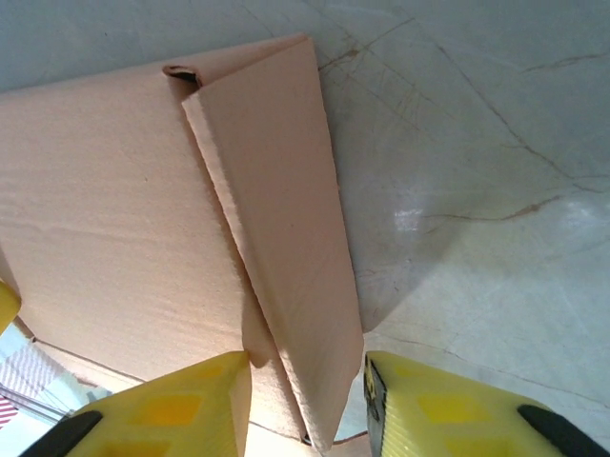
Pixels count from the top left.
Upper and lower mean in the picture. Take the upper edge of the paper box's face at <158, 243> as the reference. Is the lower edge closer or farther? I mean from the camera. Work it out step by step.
Normal (right, down, forward): (-0.46, 0.50, -0.73)
Result: farther
